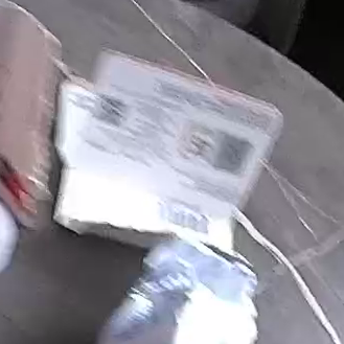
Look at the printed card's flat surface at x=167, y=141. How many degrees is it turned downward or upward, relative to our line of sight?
27 degrees down
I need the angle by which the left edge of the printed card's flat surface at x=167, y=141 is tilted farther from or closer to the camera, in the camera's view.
9 degrees closer
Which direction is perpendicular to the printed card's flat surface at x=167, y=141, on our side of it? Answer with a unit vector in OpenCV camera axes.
[0.14, 0.49, -0.86]
